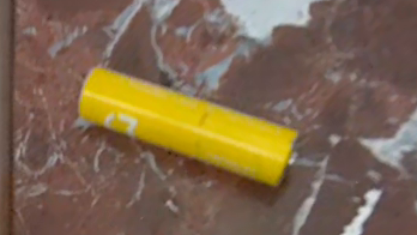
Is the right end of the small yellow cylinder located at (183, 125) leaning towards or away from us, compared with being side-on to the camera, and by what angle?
Towards us by 10°.
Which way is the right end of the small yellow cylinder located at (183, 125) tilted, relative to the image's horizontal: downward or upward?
Downward.
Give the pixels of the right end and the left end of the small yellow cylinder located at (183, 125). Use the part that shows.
(289, 159) and (81, 93)
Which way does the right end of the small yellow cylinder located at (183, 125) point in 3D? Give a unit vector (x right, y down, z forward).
x=0.94, y=0.31, z=-0.15
